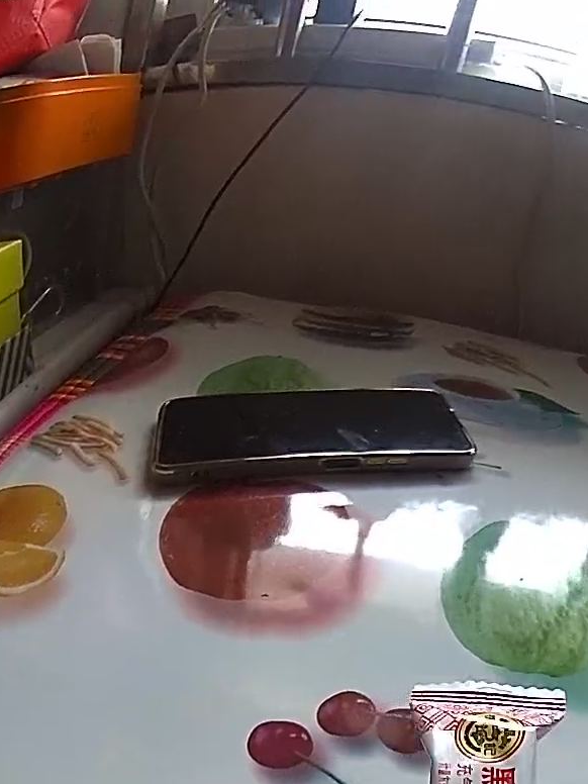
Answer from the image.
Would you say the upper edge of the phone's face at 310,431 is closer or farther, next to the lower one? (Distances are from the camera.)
farther

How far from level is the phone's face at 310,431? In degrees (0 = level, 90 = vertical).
1 deg

